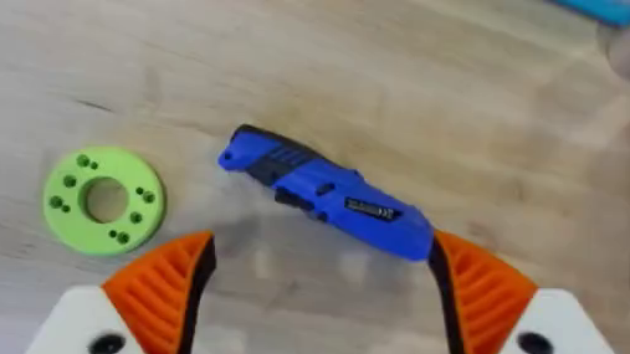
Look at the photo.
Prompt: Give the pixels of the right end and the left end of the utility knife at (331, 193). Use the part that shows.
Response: (432, 251) and (230, 136)

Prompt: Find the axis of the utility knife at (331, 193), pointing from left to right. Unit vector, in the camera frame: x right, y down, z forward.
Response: (0.87, 0.50, -0.02)

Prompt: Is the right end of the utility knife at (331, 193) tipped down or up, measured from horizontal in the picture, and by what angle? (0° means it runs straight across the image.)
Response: Down by 30 degrees

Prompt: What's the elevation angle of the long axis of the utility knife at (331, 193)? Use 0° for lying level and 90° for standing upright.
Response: 7 degrees

